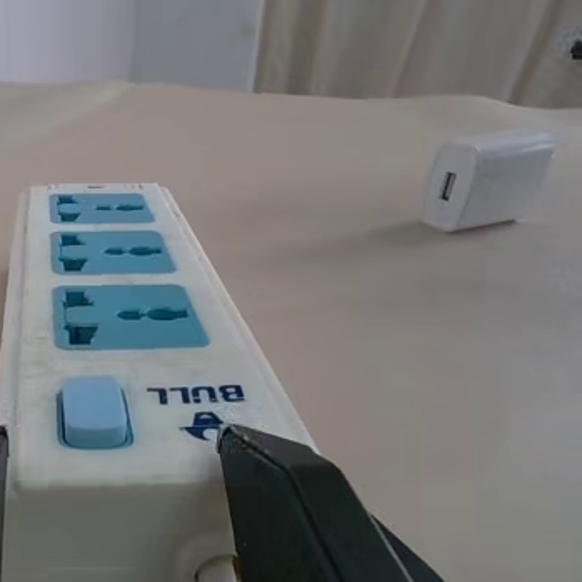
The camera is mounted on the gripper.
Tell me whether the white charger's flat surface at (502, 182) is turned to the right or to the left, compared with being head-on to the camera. right
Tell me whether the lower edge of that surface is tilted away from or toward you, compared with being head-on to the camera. away
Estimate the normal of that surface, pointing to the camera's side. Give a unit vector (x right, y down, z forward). x=0.66, y=0.43, z=-0.62
